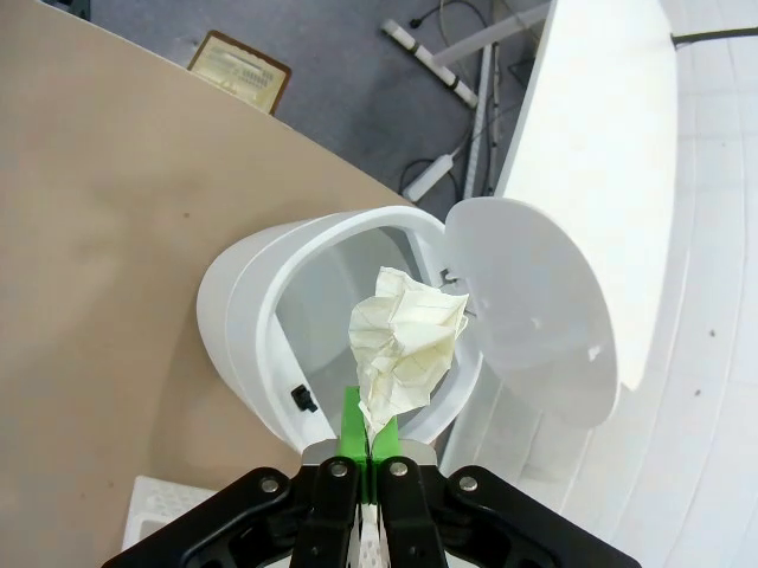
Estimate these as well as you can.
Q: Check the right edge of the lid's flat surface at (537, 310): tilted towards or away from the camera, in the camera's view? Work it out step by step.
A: Normal (right, down, forward): [-0.87, 0.43, -0.25]
Result: towards
